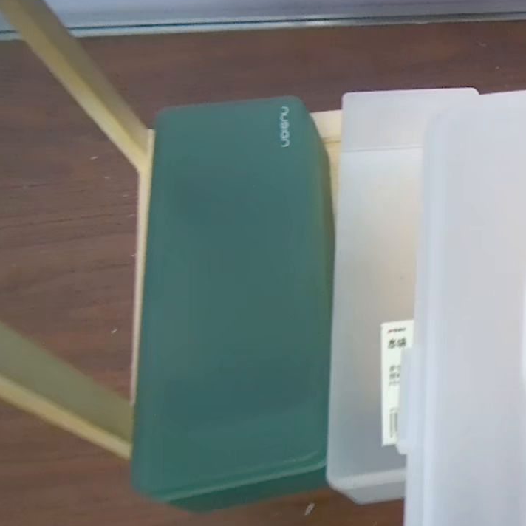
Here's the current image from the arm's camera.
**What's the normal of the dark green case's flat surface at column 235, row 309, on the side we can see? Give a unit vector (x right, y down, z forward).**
(-0.42, -0.60, -0.68)

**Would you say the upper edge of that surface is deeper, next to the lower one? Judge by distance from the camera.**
Yes

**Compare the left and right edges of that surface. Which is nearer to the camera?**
Right

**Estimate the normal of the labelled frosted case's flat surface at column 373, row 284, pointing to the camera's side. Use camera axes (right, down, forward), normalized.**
(-0.42, -0.62, -0.66)

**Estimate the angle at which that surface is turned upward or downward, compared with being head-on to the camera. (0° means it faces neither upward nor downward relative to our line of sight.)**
Up by 41 degrees

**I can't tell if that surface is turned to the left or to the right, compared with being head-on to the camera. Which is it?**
Left

